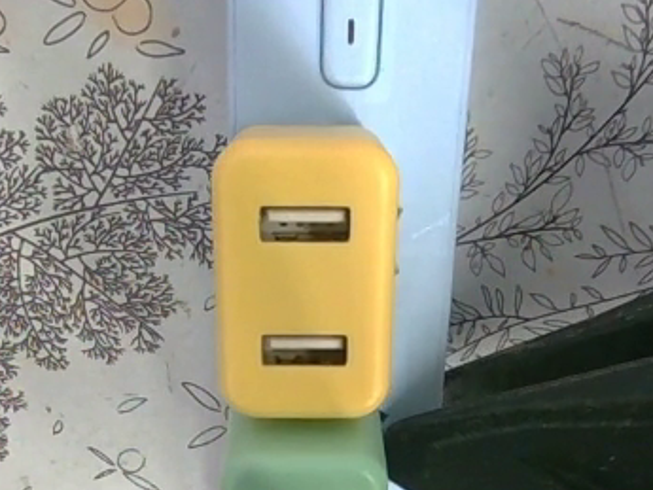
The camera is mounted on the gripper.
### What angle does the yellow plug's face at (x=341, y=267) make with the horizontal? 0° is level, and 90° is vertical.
4°

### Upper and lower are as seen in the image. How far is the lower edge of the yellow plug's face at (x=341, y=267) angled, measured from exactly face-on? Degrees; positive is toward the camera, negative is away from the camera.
-7

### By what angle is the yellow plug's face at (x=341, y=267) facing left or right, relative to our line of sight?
Right by 1°

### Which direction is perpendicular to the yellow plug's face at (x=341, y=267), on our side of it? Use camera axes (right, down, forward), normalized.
[0.00, 0.10, -1.00]

